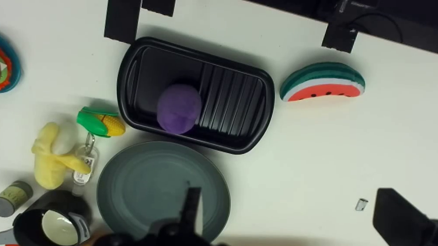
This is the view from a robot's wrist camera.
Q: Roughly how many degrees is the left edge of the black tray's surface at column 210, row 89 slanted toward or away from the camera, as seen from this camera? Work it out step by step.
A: Normal (right, down, forward): x=-0.08, y=0.32, z=-0.94
Result: 6 degrees away from the camera.
